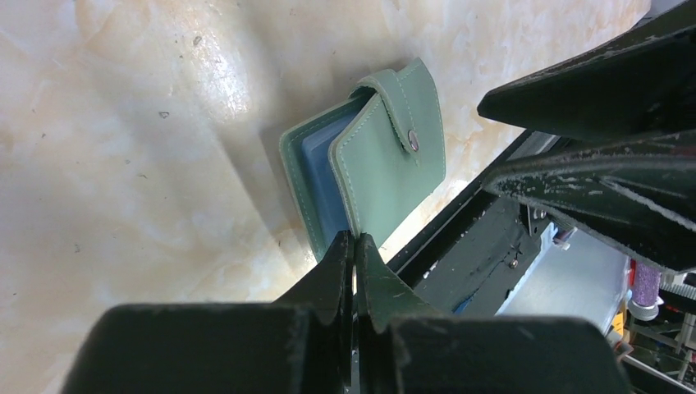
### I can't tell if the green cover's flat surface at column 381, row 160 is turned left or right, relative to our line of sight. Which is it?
right

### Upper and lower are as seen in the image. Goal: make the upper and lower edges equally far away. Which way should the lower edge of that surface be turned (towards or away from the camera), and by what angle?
turn it 2 degrees towards the camera

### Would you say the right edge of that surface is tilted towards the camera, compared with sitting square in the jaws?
no

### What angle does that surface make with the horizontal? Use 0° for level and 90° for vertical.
19 degrees

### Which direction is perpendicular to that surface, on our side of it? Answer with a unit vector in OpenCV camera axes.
(0.84, 0.06, -0.54)

